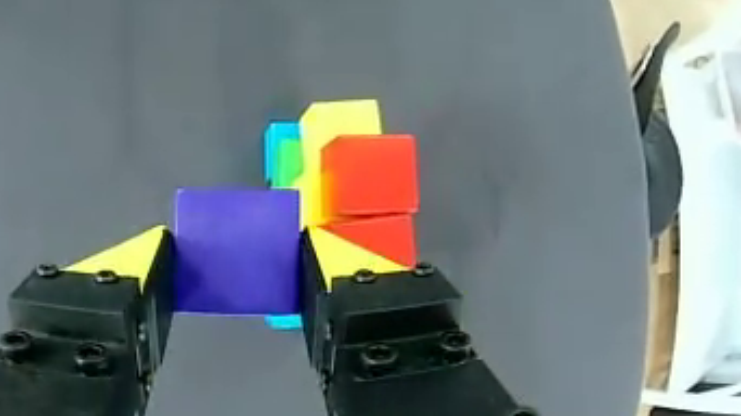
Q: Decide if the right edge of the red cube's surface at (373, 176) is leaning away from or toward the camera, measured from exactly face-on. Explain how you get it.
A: Normal (right, down, forward): [0.32, -0.06, -0.95]
Result: away
